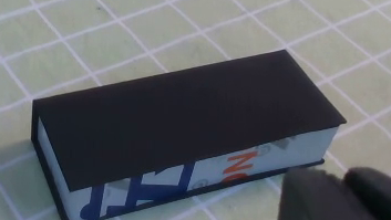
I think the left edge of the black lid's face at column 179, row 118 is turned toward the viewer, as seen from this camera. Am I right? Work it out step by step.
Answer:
Normal (right, down, forward): (0.20, -0.62, -0.76)
Result: yes
